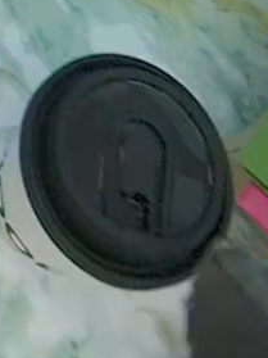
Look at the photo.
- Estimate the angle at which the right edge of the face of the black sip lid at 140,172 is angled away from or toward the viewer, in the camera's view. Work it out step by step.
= Normal (right, down, forward): x=0.39, y=-0.22, z=-0.89
Result: Away by 24°
